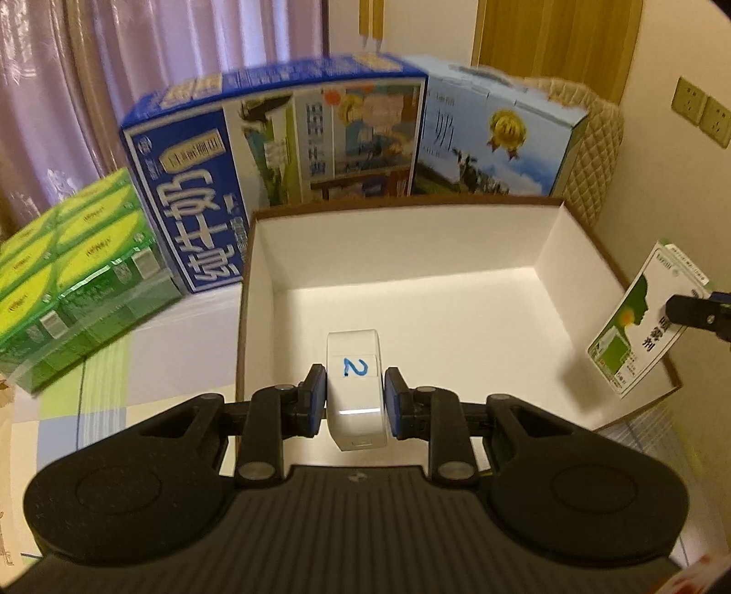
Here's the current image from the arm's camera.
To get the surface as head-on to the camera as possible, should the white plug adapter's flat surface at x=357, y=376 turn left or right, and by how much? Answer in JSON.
{"turn": "right", "degrees": 3}

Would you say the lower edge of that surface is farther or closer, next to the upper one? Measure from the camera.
Closer

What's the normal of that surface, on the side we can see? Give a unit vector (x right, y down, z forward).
x=-0.04, y=-0.65, z=-0.76

